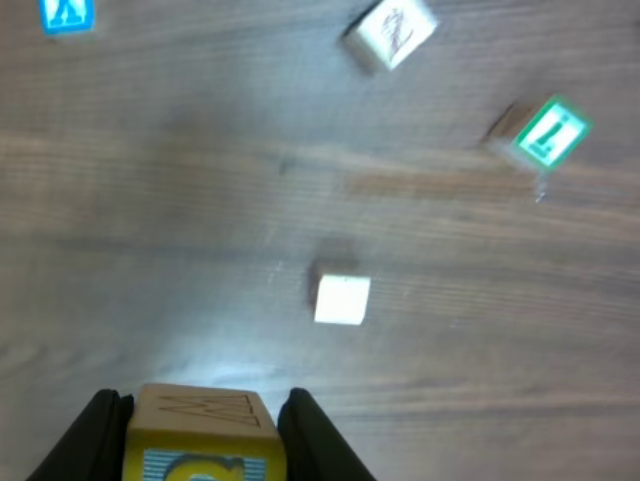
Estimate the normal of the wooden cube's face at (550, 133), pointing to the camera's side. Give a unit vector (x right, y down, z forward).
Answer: (0.18, 0.25, -0.95)
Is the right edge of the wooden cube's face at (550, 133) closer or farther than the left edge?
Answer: farther
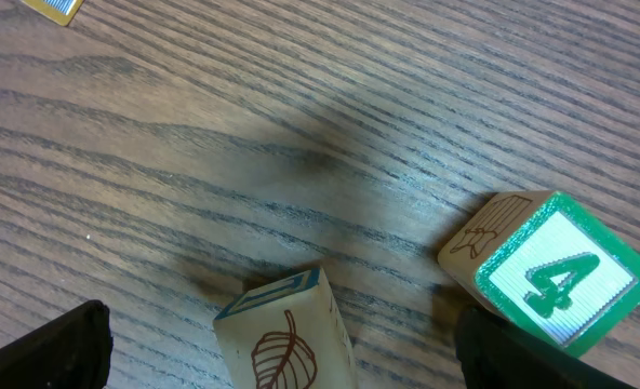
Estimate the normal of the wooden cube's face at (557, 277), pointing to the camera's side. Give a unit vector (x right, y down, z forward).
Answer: (-0.08, -0.01, -1.00)
